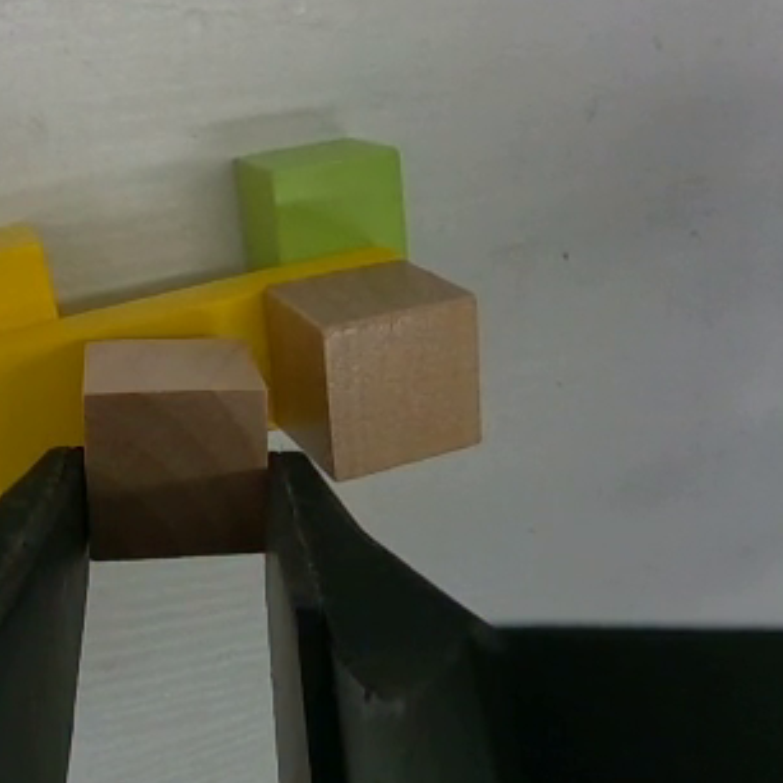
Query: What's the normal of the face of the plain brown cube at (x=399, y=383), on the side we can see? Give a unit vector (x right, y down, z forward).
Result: (0.41, 0.30, -0.86)
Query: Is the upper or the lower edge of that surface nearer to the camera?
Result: upper
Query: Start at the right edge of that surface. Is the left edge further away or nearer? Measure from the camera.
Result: nearer
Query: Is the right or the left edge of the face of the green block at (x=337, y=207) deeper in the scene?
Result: right
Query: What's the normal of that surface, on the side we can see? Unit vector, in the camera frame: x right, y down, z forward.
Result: (0.40, 0.25, -0.88)
